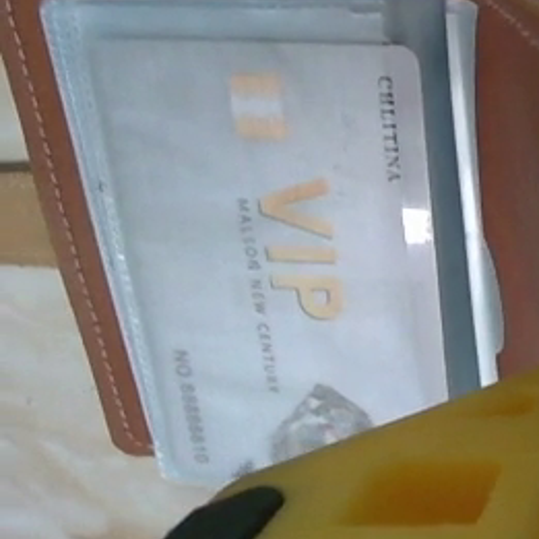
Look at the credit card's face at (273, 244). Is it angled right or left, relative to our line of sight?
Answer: Left
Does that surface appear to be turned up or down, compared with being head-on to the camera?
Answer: Down
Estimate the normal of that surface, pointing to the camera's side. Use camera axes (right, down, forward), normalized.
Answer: (-0.47, 0.48, -0.74)
